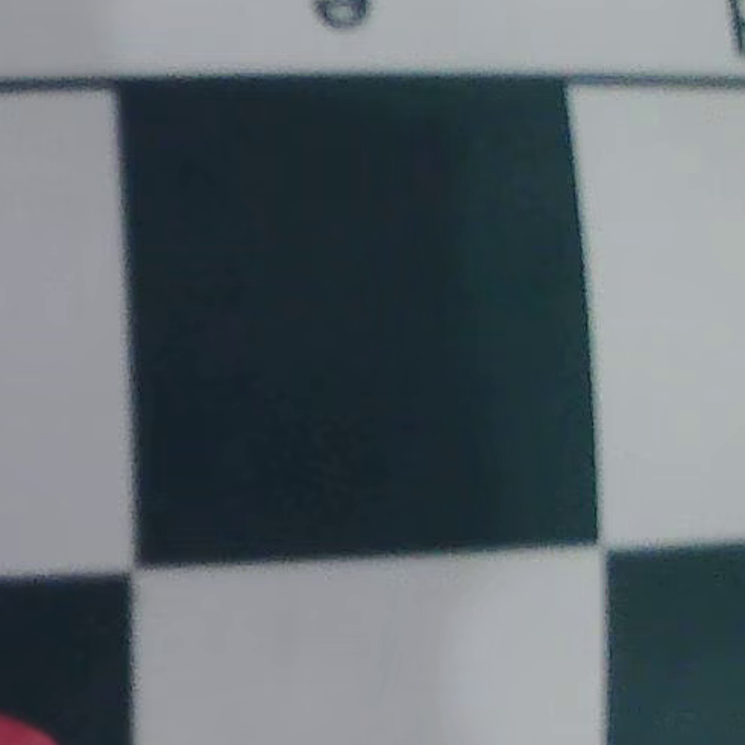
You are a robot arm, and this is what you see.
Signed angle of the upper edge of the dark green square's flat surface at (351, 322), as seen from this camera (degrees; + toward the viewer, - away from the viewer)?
-8
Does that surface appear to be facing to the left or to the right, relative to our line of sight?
right
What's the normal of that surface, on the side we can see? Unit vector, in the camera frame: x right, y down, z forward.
[0.18, -0.11, -0.98]
